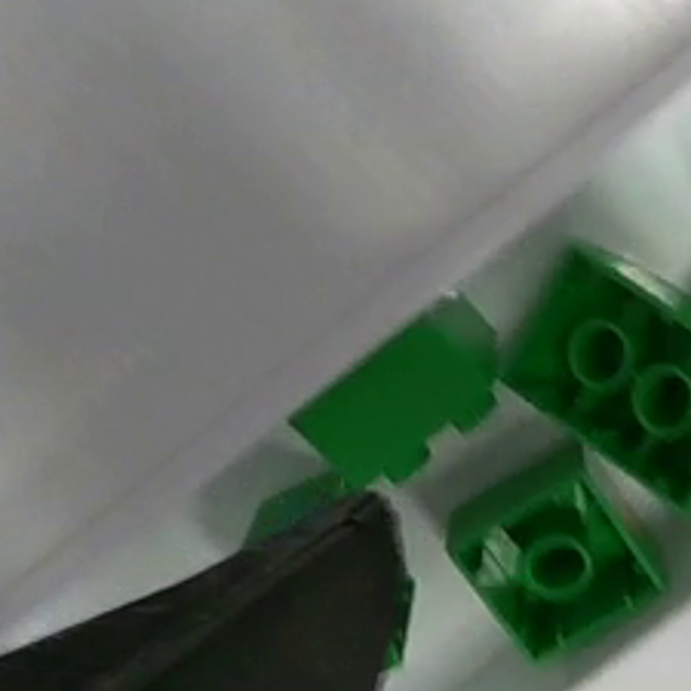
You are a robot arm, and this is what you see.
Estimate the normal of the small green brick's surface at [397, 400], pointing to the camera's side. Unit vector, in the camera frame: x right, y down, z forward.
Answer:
x=-0.07, y=0.32, z=-0.95
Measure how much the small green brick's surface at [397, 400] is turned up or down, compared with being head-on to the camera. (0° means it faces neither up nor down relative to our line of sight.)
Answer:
down by 21 degrees
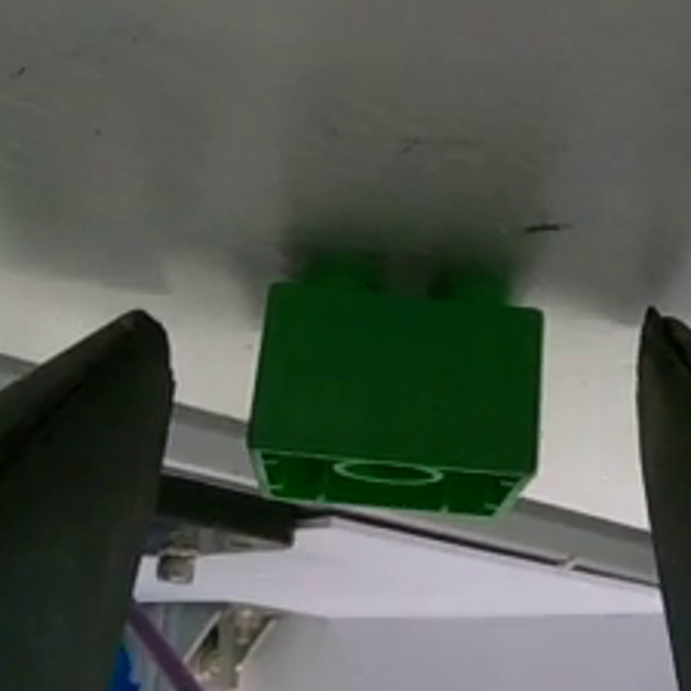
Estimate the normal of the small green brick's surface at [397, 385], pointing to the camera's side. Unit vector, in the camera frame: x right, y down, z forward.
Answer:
x=-0.02, y=-0.29, z=-0.96
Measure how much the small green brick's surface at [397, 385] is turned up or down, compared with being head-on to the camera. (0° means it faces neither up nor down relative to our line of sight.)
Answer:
up by 15 degrees
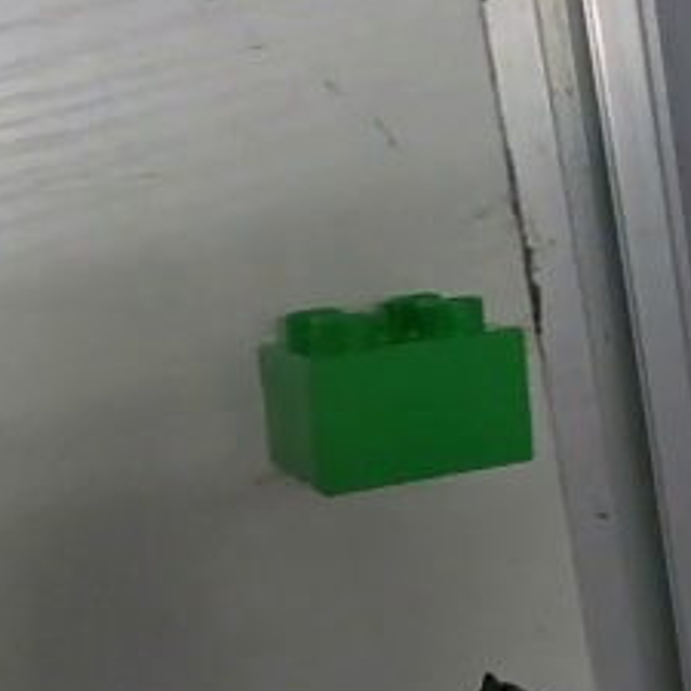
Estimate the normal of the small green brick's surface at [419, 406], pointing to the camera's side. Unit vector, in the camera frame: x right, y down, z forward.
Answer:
x=0.26, y=0.01, z=-0.97
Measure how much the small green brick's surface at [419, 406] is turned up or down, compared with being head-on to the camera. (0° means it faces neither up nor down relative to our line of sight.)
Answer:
down by 4 degrees
